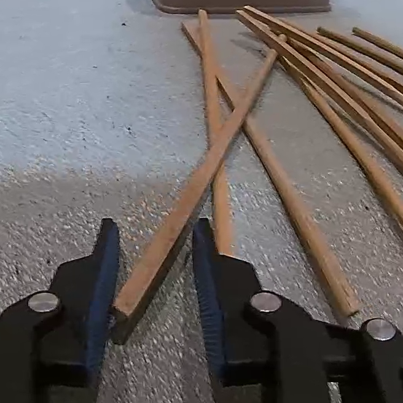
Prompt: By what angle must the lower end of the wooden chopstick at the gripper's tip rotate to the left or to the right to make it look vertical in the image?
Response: Turn it right by 30 deg.

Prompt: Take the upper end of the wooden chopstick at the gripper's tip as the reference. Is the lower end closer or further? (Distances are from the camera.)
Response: Closer.

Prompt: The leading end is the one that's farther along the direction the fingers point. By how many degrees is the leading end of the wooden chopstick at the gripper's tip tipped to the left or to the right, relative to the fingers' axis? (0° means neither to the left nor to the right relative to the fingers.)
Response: Right by 29 deg.

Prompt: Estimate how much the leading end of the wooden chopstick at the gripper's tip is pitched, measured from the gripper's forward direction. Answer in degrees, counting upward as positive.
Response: 23

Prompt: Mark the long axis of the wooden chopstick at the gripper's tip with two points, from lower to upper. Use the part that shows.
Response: [107, 335] and [273, 50]

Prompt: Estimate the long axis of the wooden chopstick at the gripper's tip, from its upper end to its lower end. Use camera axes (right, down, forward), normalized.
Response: (-0.36, 0.66, -0.66)

